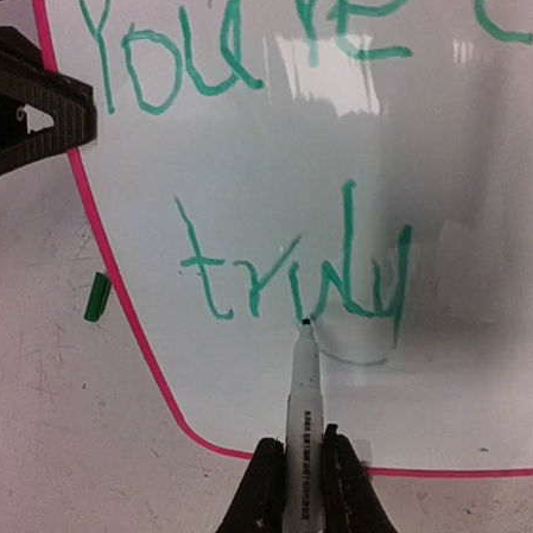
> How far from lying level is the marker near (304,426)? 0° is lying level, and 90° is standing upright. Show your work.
Ends: lower (302,532); upper (306,319)
Axis, upper to lower (right, down, forward): x=-0.10, y=0.41, z=-0.90
Up: x=-0.32, y=-0.42, z=-0.85
Result: 39 degrees
